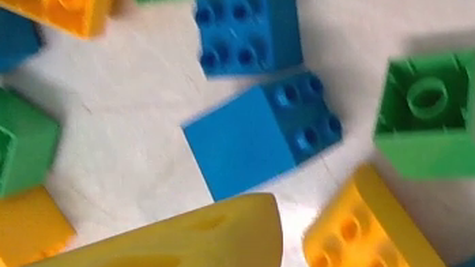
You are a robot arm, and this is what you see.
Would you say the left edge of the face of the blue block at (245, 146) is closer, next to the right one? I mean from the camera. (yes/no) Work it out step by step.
Normal (right, down, forward): [-0.59, 0.26, -0.76]
Result: no
